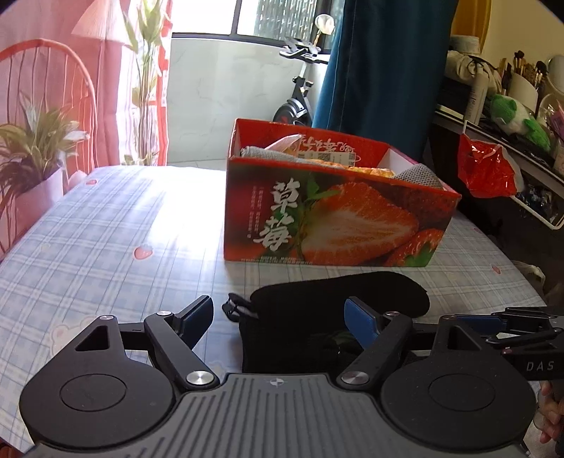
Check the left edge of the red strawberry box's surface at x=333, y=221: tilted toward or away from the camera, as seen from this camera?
Toward
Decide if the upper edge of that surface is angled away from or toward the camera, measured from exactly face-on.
Toward
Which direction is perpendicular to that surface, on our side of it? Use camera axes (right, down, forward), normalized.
x=0.12, y=0.56, z=-0.82
